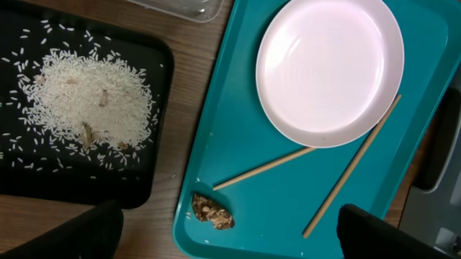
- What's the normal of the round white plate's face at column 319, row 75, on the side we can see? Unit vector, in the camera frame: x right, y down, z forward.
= x=0.15, y=0.25, z=-0.96
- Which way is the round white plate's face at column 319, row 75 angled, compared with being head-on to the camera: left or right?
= Right.
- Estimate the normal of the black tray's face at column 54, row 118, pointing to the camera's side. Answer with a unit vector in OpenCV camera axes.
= x=0.15, y=0.25, z=-0.96
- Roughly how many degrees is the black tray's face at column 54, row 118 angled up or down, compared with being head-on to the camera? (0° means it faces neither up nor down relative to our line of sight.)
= Down by 14°.
